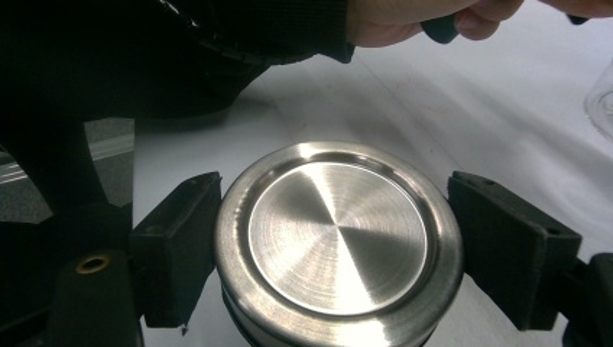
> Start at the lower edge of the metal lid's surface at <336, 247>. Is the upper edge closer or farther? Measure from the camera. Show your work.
Normal (right, down, forward): [0.02, -0.62, -0.79]
Result: Farther
